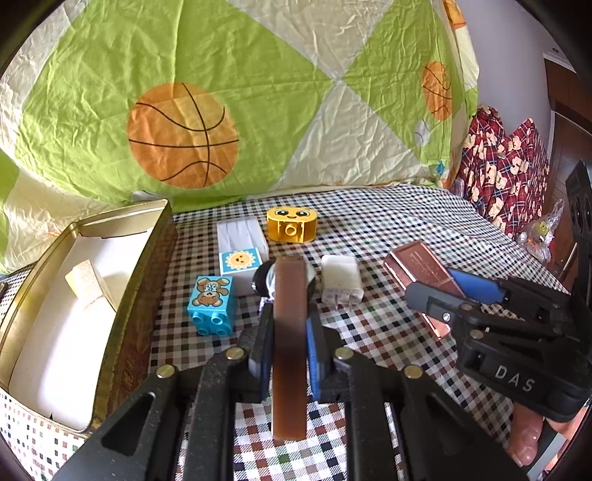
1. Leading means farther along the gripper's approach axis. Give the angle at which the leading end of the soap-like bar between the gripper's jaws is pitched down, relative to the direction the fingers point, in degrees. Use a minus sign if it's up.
-50
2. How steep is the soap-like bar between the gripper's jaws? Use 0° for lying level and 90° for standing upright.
29 deg
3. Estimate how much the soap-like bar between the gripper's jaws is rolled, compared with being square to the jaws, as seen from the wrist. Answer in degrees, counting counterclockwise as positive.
-2
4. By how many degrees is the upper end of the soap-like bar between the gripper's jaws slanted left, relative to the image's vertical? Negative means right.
-2
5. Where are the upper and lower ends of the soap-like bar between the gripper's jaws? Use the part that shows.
x=293, y=256 and x=286, y=440
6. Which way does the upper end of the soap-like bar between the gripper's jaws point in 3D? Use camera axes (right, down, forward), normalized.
x=0.02, y=-0.89, z=0.46
